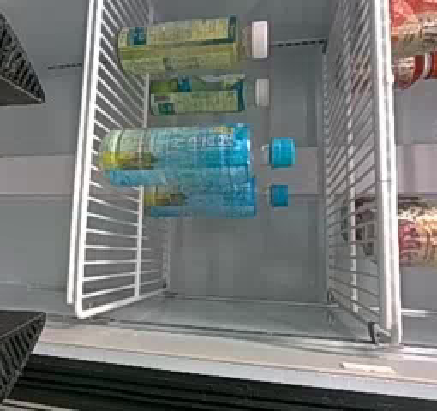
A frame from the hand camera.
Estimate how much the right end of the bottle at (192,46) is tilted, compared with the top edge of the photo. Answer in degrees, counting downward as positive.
-5
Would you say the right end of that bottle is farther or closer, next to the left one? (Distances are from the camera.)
Closer.
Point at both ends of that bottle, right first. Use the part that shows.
(268,39) and (118,52)
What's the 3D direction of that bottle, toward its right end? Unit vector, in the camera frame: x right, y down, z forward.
(0.99, 0.01, -0.11)
